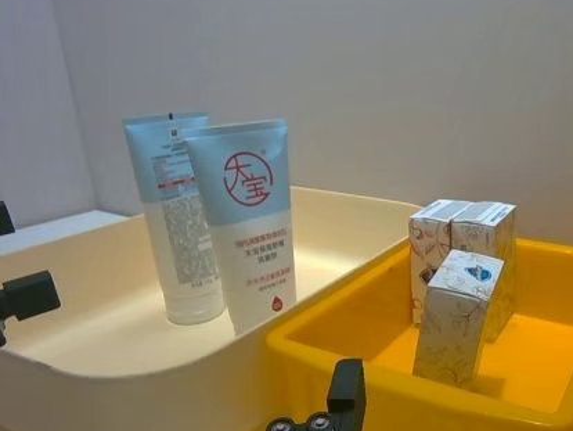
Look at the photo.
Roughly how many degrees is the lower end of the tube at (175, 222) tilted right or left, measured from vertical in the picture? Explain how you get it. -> Ends: lower (200, 322); upper (149, 115)
Result: right by 14 degrees
